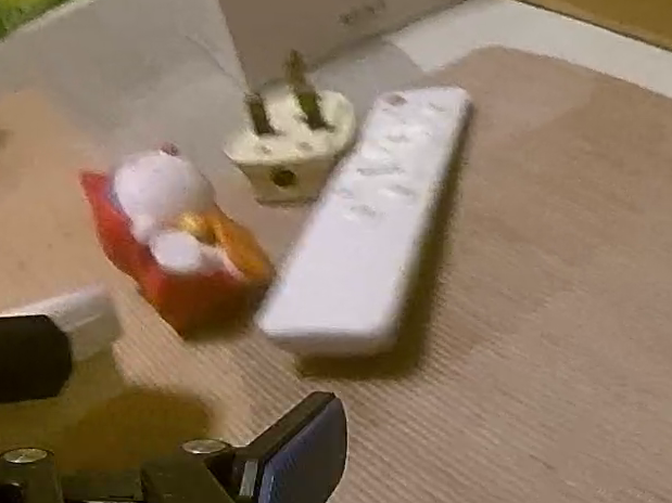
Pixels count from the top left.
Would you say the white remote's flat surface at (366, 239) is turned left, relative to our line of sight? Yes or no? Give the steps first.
Normal (right, down, forward): x=-0.25, y=-0.78, z=-0.57
Result: Yes
